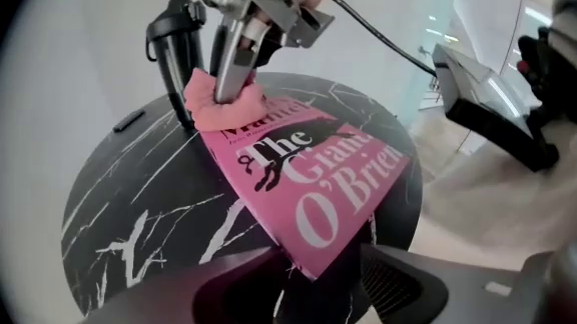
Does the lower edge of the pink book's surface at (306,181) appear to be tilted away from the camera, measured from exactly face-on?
no
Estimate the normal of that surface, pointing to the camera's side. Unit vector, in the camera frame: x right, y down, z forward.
x=-0.06, y=-0.74, z=-0.67
